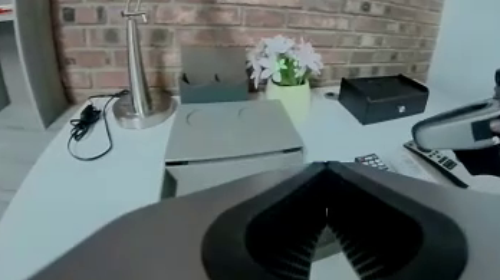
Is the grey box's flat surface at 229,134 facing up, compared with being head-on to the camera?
Yep
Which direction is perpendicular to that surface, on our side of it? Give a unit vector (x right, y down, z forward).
[-0.02, -0.78, -0.63]
